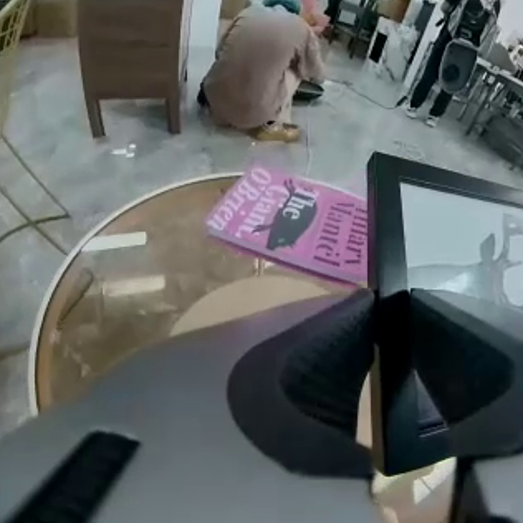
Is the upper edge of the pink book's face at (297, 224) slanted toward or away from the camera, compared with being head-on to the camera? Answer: Away from the camera.
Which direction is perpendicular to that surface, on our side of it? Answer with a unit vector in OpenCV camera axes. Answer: [0.01, -0.52, -0.85]
